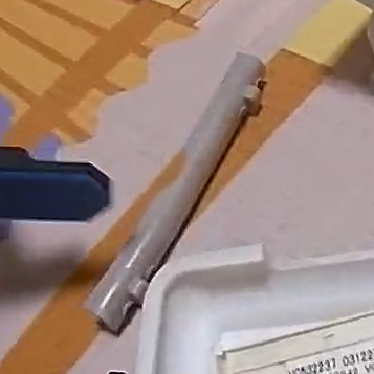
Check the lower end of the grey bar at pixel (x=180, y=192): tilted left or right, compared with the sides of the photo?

left

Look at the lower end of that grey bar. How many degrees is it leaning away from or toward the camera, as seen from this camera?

20° toward the camera

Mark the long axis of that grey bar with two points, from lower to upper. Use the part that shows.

(x=104, y=329) and (x=264, y=59)

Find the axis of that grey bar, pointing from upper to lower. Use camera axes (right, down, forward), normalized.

[-0.49, 0.81, -0.33]

